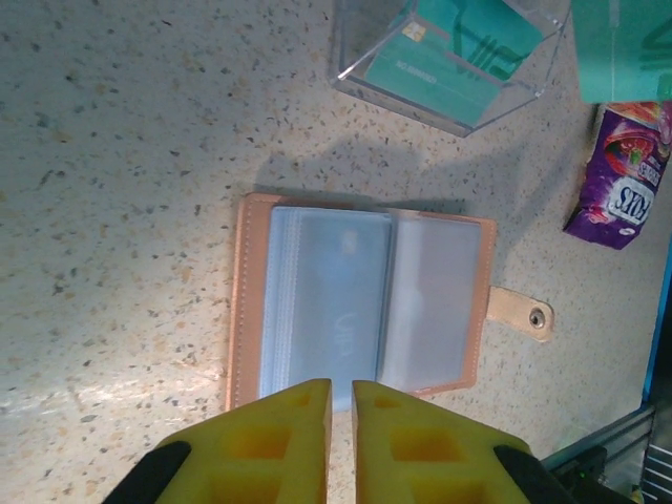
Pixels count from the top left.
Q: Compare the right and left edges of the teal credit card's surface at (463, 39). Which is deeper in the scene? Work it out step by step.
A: Normal (right, down, forward): (0.38, 0.75, -0.54)
Result: the right edge
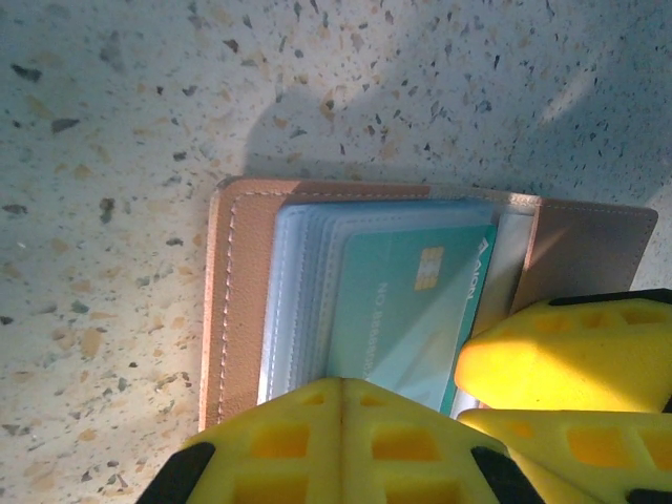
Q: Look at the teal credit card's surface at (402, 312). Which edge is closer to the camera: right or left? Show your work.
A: Normal (right, down, forward): (0.59, 0.31, -0.74)
Result: the left edge
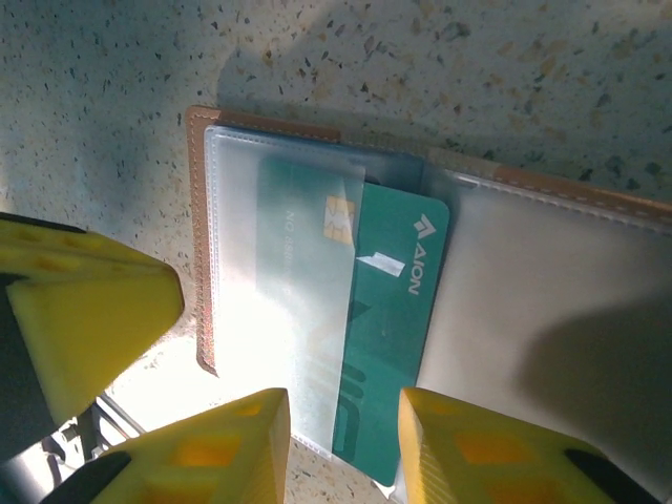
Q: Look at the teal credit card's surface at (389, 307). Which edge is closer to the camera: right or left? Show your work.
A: Normal (right, down, forward): (-0.52, 0.29, -0.81)
Result: the right edge
